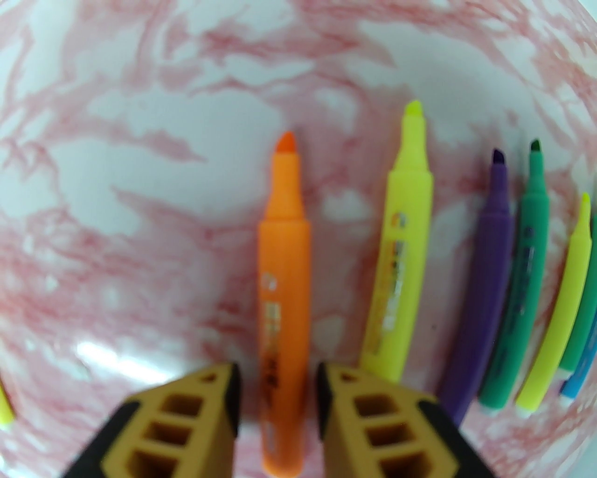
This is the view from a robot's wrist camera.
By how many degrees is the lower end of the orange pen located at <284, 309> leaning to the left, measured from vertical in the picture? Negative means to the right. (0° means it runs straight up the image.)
1
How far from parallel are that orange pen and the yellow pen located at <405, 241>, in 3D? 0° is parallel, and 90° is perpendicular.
8 degrees
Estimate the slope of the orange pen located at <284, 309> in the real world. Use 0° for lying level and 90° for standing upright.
2 degrees
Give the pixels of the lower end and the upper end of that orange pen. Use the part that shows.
<281, 477> and <285, 131>
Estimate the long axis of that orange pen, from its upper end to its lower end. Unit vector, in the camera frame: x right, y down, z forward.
[-0.01, 1.00, 0.01]
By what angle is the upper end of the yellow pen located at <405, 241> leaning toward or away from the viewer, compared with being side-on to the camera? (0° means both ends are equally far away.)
4 degrees away from the viewer
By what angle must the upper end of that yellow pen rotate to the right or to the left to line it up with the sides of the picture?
Turn it 7 degrees to the left
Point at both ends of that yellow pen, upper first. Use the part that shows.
<414, 100> and <377, 379>
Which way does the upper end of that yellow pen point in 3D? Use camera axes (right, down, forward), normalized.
[0.15, -0.99, 0.01]
